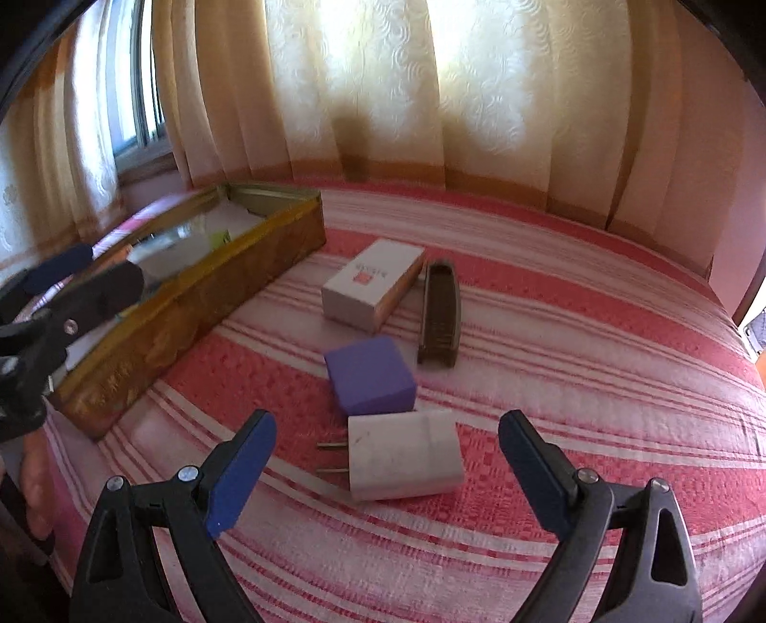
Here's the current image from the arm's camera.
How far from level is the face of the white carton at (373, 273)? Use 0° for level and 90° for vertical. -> 0°
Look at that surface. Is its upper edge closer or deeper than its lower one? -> deeper
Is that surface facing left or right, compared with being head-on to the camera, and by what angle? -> left by 3°
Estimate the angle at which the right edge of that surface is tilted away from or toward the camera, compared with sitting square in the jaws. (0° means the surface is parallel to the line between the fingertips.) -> 0°
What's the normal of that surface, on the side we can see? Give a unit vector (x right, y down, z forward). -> (-0.01, -0.74, -0.67)
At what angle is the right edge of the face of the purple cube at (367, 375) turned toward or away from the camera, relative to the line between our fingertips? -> 0°
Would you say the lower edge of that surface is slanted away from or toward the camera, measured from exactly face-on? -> toward
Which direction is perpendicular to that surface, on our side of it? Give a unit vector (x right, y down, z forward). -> (0.00, -0.75, -0.66)
